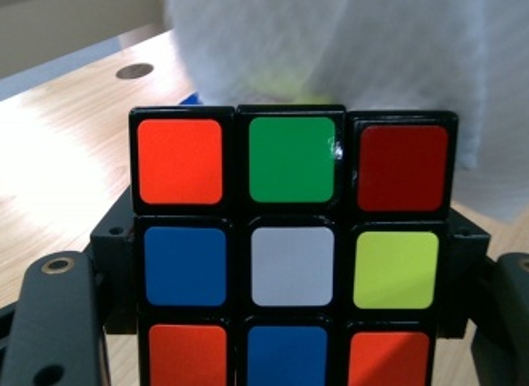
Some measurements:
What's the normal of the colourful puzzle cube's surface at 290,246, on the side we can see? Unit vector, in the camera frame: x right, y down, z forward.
x=0.03, y=0.13, z=-0.99
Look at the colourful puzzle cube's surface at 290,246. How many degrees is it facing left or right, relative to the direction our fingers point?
3 degrees left.
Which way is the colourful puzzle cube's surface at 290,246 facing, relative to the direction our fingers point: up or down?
Up.
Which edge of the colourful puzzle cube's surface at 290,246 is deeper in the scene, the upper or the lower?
The lower edge.
